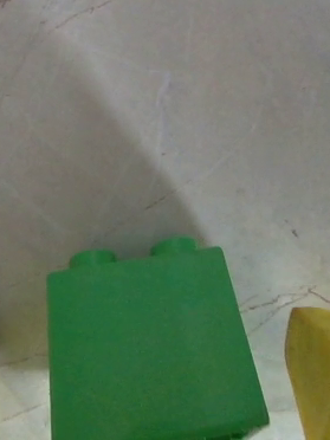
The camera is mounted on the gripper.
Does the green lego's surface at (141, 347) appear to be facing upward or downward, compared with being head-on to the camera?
upward
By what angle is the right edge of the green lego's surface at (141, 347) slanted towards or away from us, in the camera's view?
towards us by 4°
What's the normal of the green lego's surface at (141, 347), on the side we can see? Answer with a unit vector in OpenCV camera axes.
x=-0.03, y=-0.51, z=-0.86
